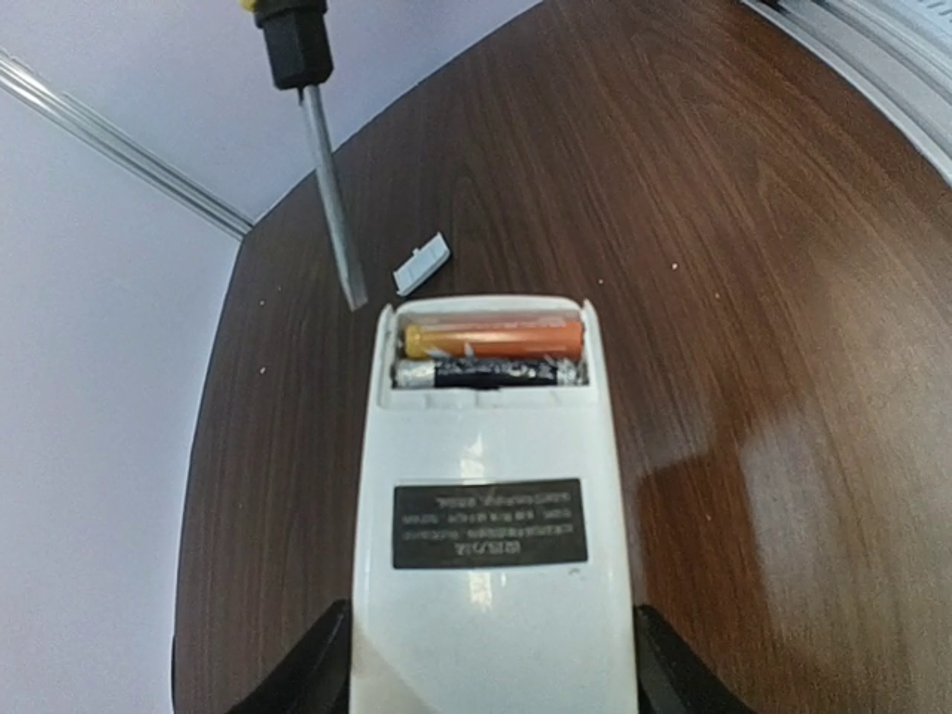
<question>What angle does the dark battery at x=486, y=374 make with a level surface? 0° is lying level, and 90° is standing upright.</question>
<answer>34°.</answer>
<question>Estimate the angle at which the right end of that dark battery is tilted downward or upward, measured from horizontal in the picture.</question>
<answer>Down by 1°.</answer>
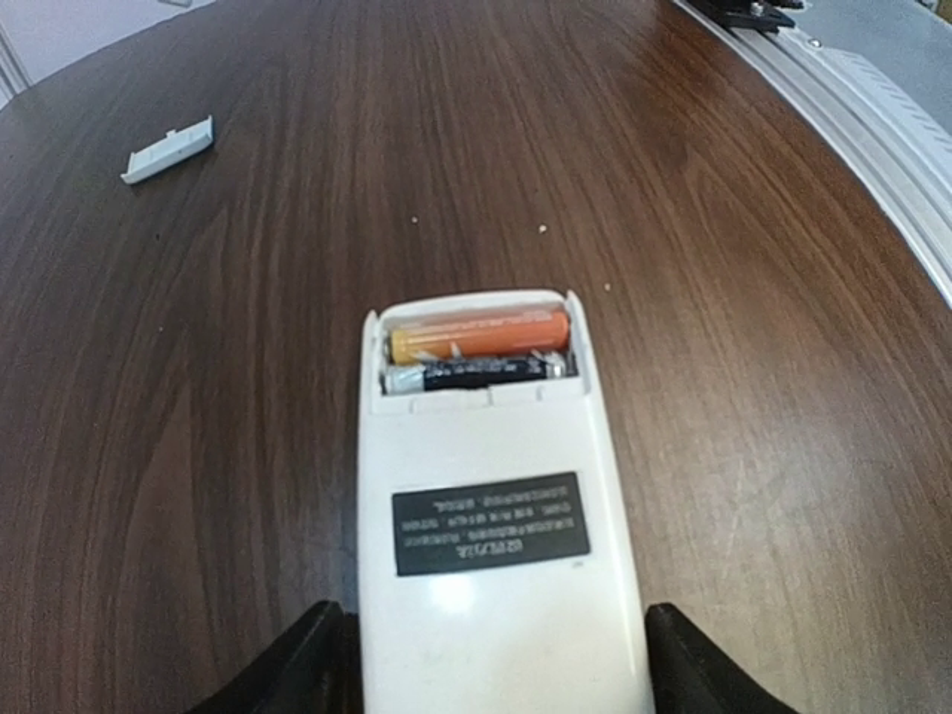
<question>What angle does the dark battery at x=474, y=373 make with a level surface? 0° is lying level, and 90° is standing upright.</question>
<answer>1°.</answer>
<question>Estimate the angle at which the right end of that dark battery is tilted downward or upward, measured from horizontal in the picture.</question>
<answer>Up by 5°.</answer>
